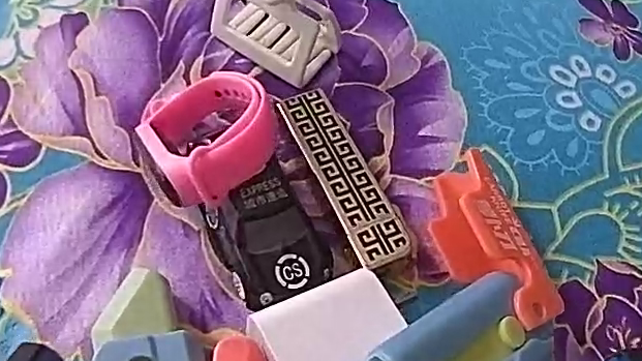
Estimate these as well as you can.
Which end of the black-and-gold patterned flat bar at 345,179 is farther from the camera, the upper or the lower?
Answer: The upper end.
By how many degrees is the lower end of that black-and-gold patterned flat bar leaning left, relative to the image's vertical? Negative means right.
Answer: -30
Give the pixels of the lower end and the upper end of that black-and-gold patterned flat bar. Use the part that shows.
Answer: 395,266 and 295,91
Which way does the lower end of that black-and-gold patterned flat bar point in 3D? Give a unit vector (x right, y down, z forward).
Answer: (0.42, 0.77, -0.48)
